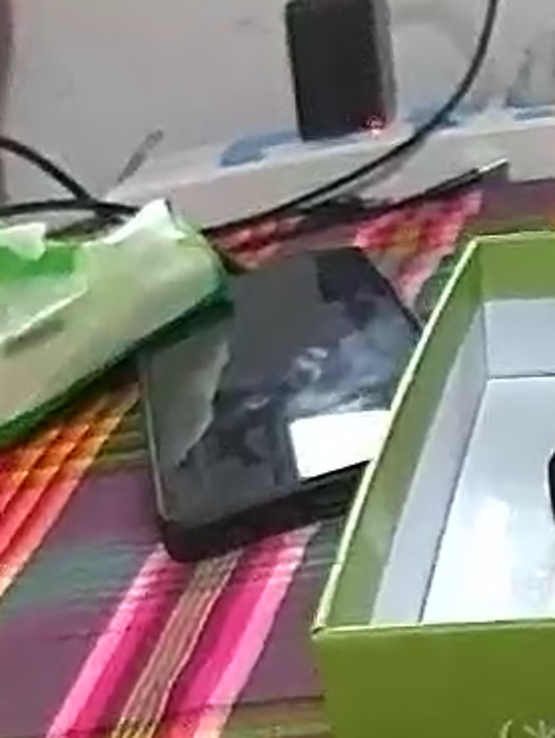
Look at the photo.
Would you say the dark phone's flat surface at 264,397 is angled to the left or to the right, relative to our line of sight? Left.
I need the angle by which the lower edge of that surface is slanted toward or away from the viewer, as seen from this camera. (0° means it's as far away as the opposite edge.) 67 deg toward.
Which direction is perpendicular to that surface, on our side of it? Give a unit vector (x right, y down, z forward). [-0.23, -0.90, -0.37]
